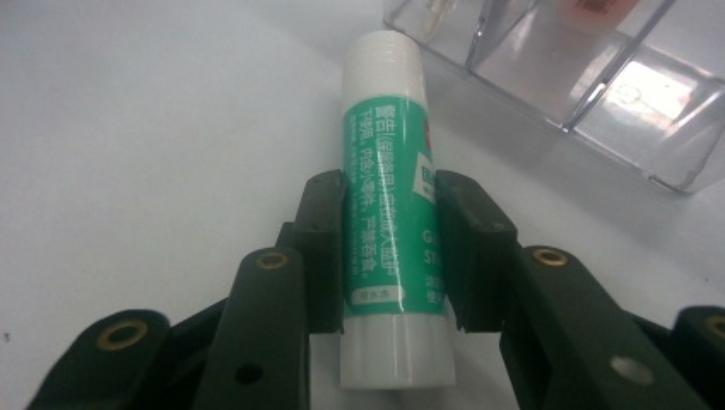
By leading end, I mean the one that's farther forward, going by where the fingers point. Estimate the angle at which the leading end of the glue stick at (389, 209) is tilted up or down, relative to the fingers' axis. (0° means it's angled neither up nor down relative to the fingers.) 53° up
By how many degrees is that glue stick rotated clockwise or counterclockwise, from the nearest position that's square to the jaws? 0°
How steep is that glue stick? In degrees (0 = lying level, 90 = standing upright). 6°
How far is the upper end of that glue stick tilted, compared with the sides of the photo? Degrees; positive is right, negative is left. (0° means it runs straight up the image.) -2
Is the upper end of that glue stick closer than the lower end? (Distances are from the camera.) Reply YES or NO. NO
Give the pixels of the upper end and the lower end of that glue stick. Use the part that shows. (384, 32) and (394, 388)
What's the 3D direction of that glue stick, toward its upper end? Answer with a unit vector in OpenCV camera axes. x=0.00, y=-0.94, z=0.33
